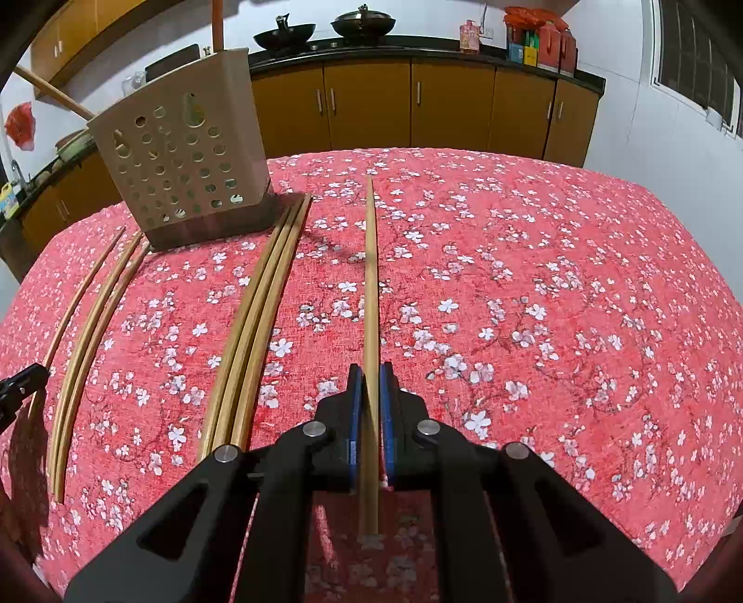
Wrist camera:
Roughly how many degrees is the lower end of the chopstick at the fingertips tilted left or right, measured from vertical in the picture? 0 deg
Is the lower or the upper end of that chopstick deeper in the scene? upper
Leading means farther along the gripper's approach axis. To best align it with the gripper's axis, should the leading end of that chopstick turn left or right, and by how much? 0 deg
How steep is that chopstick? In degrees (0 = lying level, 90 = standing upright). 1 deg
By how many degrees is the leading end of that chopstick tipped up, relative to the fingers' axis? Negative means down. 34
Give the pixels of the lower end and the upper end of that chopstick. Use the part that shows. (370, 534) and (371, 176)
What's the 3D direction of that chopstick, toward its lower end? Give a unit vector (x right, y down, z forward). (0.00, 0.76, -0.65)
